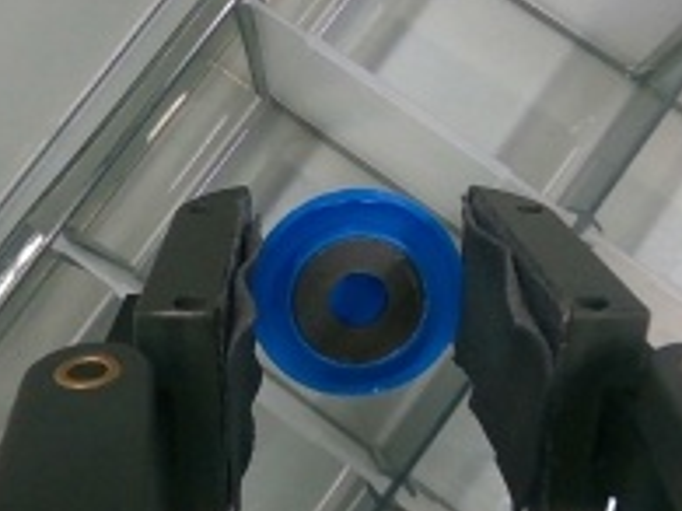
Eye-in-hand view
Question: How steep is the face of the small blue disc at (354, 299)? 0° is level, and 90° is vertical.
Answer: 14°

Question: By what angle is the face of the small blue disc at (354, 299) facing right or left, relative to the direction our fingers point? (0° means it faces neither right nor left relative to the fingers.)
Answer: 1° right

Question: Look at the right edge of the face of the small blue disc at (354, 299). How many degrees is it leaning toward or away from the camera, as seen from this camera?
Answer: 5° away

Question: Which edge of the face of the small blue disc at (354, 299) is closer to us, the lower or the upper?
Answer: upper

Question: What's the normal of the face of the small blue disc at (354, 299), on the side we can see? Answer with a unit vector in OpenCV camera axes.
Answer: x=0.07, y=0.10, z=-0.99

